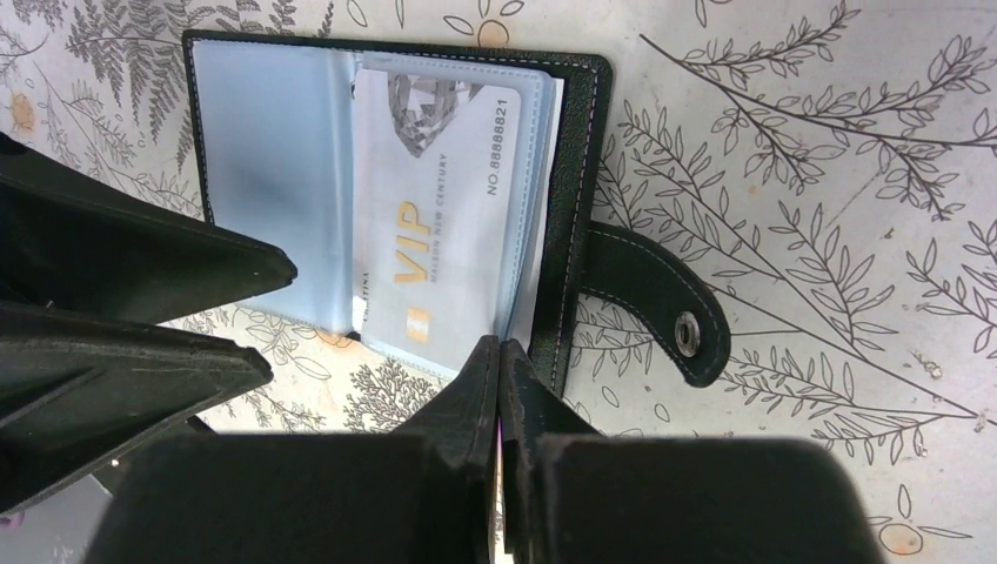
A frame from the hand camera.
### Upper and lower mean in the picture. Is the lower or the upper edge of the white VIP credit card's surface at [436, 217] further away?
the lower edge

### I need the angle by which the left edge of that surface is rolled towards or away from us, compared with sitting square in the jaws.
27 deg away from us

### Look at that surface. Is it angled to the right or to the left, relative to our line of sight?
to the left

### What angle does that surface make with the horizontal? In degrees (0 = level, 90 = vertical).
1 deg

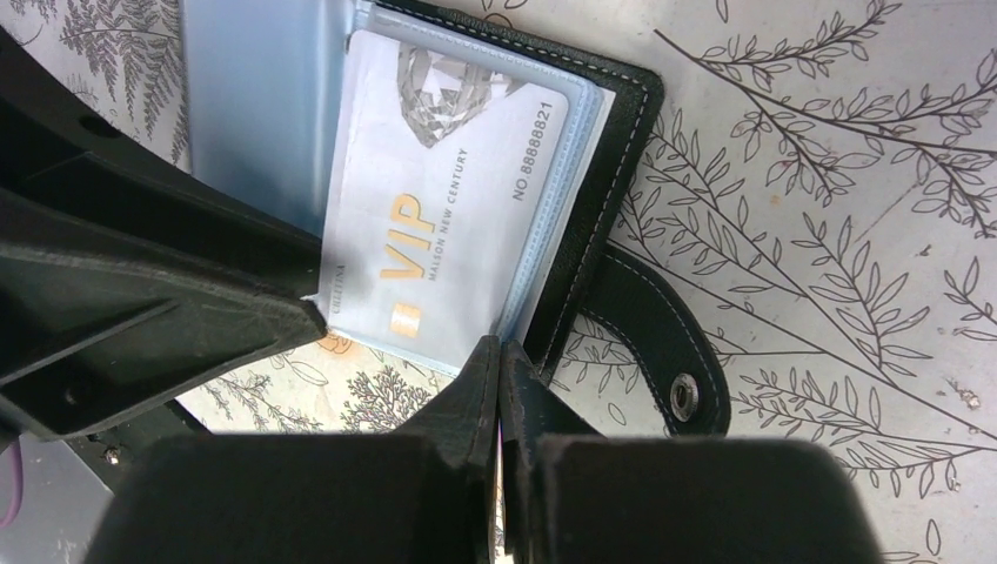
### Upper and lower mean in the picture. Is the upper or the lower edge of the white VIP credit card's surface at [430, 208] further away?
the lower edge

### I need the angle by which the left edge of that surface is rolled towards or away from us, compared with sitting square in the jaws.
14 deg away from us

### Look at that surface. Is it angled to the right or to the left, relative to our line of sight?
to the left

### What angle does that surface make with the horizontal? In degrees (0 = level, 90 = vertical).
13 deg

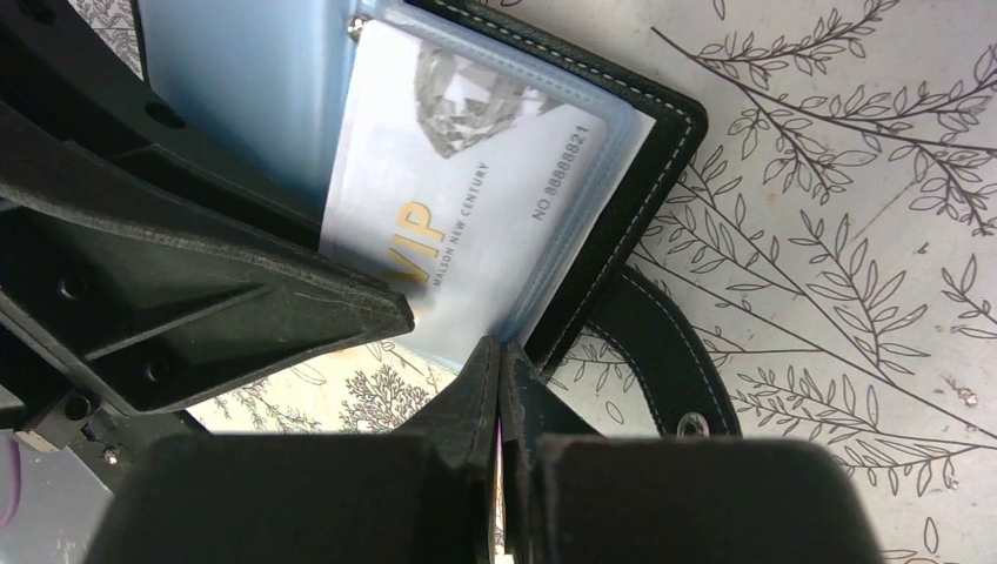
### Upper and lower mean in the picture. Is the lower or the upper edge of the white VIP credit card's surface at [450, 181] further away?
the lower edge

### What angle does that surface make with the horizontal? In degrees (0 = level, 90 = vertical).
21 deg

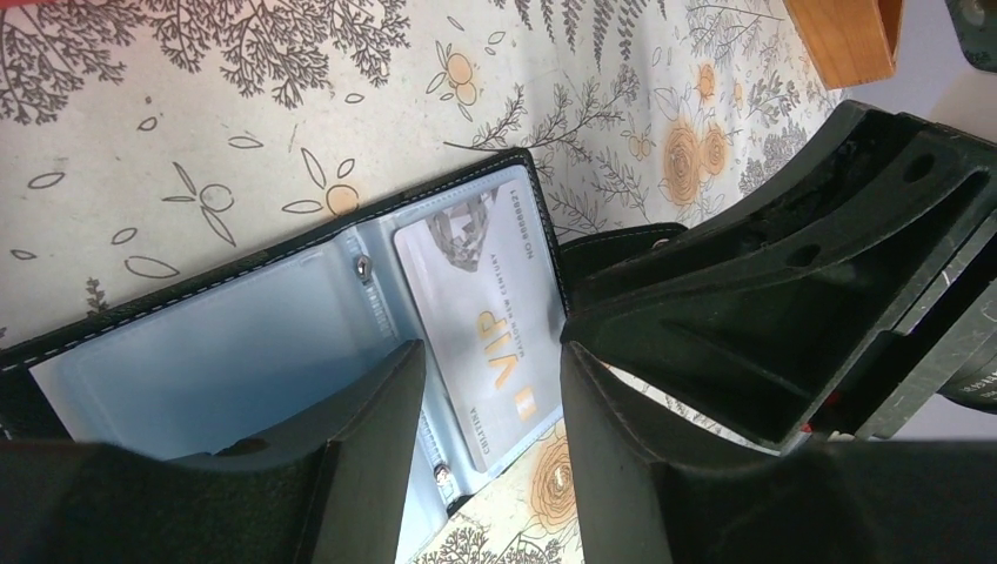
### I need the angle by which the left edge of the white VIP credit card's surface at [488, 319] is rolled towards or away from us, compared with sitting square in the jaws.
42 deg towards us

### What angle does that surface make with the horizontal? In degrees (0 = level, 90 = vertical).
2 deg

